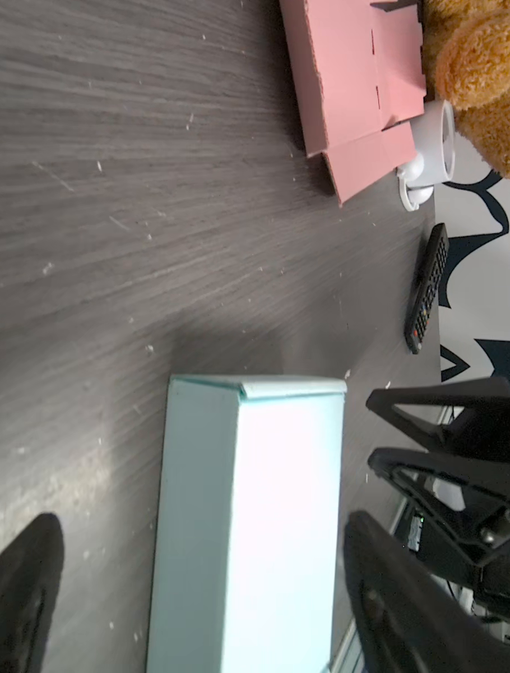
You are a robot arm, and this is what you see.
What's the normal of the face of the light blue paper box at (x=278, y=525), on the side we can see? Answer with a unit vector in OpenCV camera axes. (0.81, 0.05, -0.58)
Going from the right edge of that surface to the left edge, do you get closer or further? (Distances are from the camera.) Closer
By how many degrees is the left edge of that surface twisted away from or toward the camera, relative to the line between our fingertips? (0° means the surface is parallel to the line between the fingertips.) Toward the camera by 45°
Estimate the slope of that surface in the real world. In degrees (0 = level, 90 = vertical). 2°
